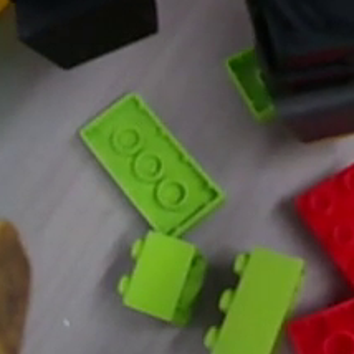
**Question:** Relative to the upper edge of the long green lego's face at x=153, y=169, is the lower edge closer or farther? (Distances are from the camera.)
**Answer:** closer

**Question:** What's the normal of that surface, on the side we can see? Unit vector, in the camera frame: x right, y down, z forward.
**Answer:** x=-0.15, y=-0.30, z=-0.94

